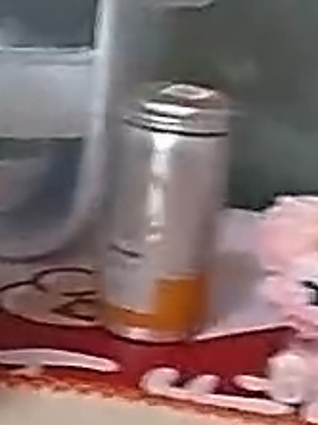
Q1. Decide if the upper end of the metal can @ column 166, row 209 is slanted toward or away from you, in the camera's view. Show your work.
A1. Ends: upper column 178, row 81; lower column 155, row 338
Axis, lower to upper (right, down, forward): [0.08, -0.96, -0.27]
Result: Toward me

